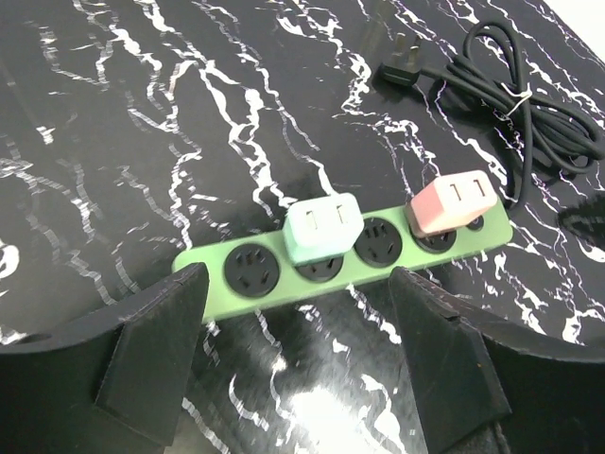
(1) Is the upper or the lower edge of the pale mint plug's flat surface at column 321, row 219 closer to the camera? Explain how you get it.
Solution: Normal (right, down, forward): x=0.11, y=-0.36, z=-0.93
Result: the lower edge
